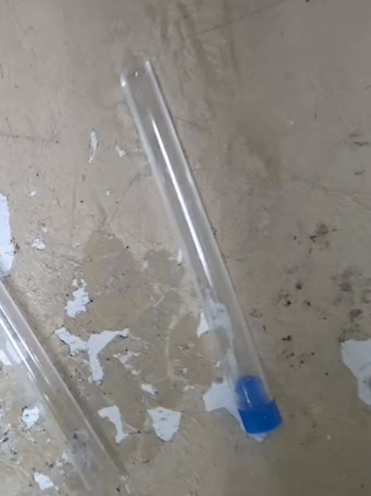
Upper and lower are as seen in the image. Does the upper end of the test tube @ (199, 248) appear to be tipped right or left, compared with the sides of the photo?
left
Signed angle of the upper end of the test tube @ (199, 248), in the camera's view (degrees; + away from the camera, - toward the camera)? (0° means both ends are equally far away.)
-1
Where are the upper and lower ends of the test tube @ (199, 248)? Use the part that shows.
(131, 64) and (269, 438)
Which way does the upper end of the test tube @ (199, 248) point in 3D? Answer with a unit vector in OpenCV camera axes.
(-0.36, -0.93, 0.00)
